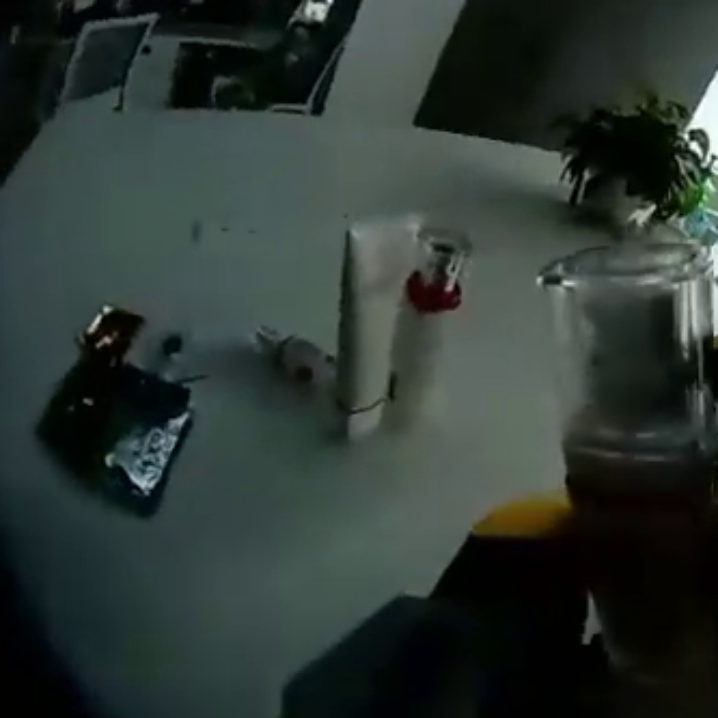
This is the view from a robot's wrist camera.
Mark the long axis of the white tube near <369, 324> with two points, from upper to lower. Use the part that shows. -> <390, 209> and <359, 440>
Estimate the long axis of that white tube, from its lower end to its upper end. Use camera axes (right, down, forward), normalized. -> x=0.09, y=-0.77, z=-0.63
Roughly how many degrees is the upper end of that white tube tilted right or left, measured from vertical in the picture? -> right by 7 degrees
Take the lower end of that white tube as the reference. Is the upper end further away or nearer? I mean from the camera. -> nearer
